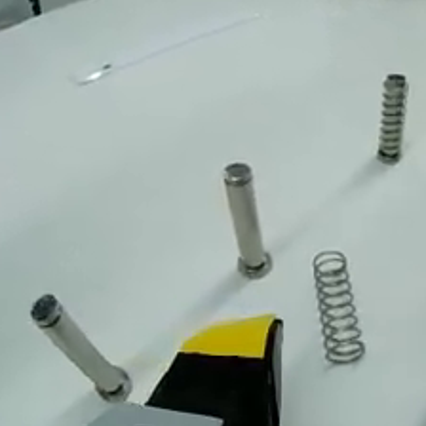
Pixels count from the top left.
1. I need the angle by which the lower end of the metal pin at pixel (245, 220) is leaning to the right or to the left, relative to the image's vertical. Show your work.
Ends: lower (257, 277); upper (236, 163)
Result: 10 degrees right
